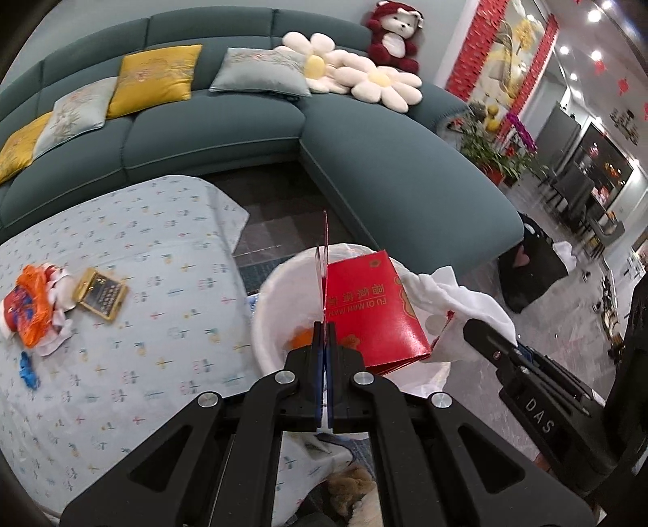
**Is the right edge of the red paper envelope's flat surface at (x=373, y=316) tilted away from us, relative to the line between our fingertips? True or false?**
False.

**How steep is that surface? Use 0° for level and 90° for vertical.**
26°.

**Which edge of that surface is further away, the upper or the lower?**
Upper.

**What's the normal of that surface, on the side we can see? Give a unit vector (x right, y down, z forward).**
x=-0.23, y=-0.67, z=-0.70

